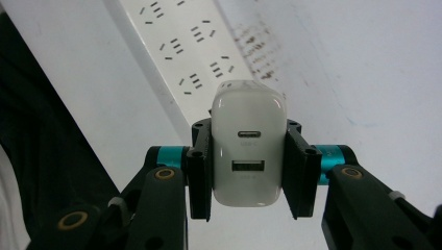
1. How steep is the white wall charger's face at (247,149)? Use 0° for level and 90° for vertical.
6°
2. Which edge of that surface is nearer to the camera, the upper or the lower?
the upper edge
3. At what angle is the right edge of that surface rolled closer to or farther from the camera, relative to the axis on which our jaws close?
closer to the camera by 2°
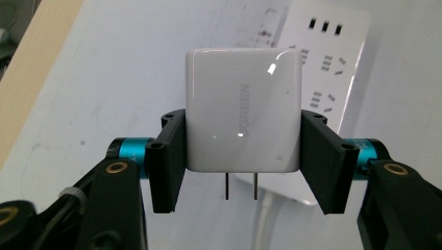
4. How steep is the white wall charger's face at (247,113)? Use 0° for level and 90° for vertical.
16°
